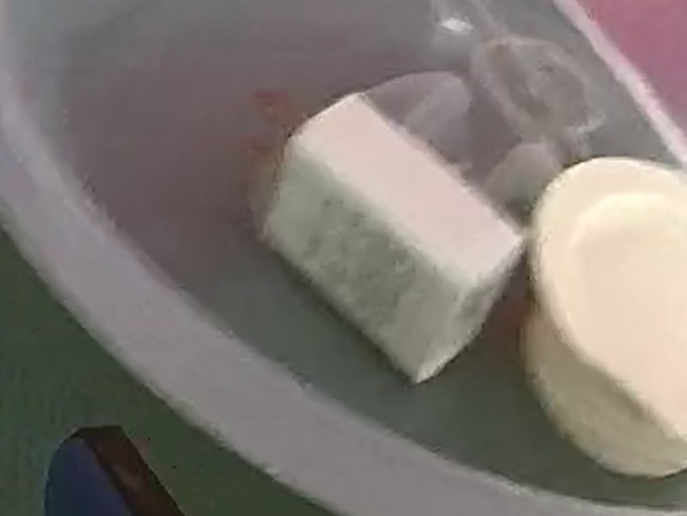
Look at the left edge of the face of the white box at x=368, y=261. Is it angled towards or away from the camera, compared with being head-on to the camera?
away
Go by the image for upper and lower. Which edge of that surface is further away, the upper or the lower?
lower
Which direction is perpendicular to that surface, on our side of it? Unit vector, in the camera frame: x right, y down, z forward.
(-0.60, 0.41, -0.69)
